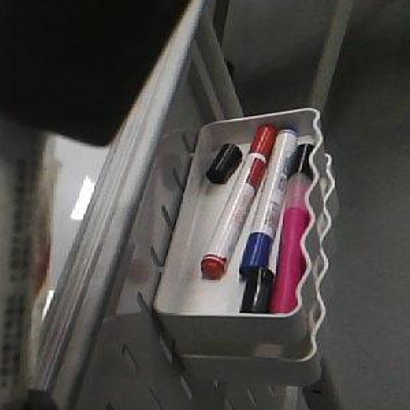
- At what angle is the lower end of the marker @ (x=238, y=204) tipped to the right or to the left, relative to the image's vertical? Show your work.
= Ends: lower (x=207, y=279); upper (x=271, y=126)
Result: Left by 23°
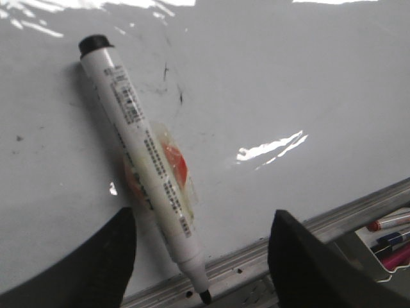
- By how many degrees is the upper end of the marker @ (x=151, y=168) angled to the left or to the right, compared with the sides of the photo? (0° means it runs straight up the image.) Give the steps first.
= Ends: upper (x=91, y=35); lower (x=210, y=302)
Result: Left by 24°
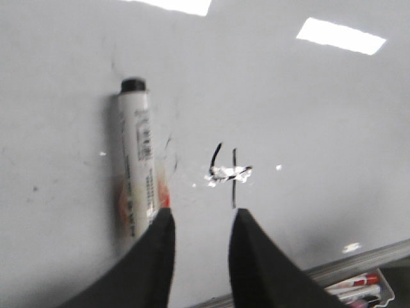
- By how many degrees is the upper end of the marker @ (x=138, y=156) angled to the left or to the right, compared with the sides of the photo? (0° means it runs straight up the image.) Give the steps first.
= Ends: upper (x=129, y=78); lower (x=146, y=236)
Result: Left by 6°
